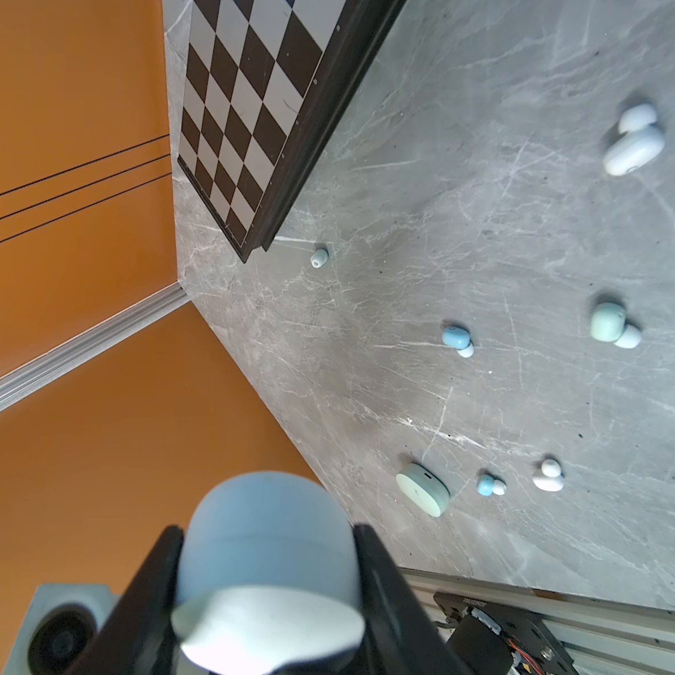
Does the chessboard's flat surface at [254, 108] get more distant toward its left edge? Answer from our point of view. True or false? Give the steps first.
Normal (right, down, forward): [-0.69, 0.50, -0.52]
Result: true

